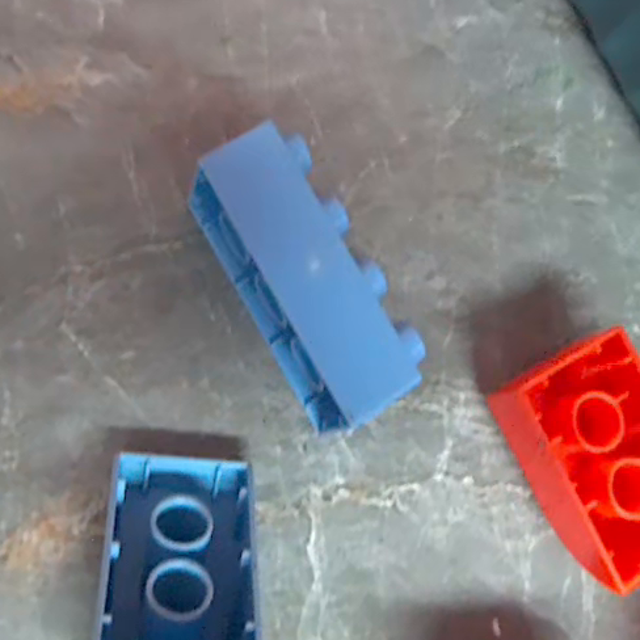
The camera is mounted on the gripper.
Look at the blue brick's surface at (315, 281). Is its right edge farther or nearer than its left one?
farther

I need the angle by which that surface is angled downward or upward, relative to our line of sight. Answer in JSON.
{"direction": "up", "degrees": 12}

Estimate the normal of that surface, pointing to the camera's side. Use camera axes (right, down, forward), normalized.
[0.21, -0.16, -0.96]

